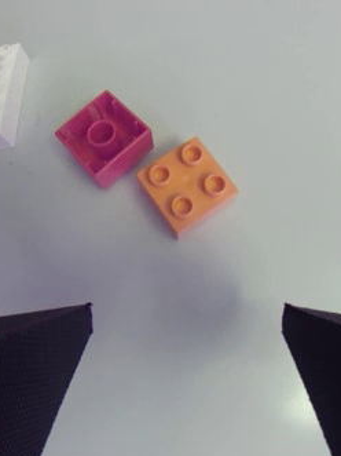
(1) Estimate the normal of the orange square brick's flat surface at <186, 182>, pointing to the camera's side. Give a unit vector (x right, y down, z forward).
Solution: x=-0.06, y=-0.19, z=-0.98
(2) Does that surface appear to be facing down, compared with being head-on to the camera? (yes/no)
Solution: no
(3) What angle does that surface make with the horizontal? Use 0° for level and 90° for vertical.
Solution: 2°
